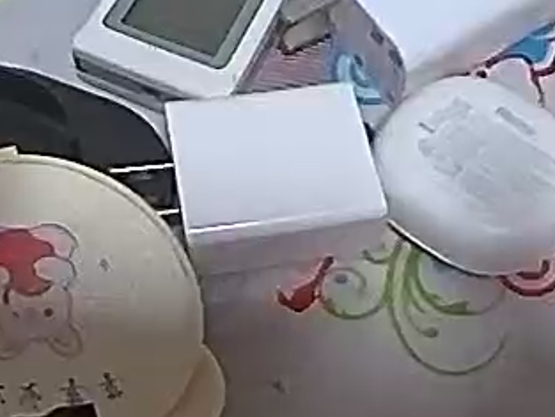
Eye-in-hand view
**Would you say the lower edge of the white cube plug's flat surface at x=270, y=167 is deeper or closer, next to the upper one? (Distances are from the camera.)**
Closer

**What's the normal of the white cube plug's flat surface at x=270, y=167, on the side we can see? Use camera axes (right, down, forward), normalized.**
[0.04, -0.40, -0.91]

